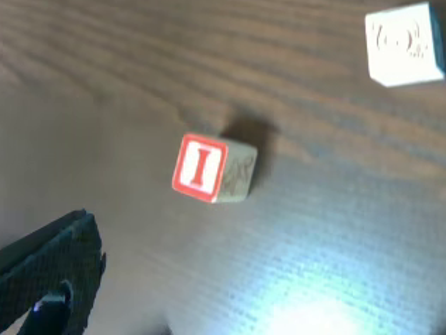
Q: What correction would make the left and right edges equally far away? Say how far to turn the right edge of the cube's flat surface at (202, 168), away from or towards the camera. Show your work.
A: Normal (right, down, forward): x=-0.58, y=-0.04, z=-0.81
Result: Turn it 38° away from the camera
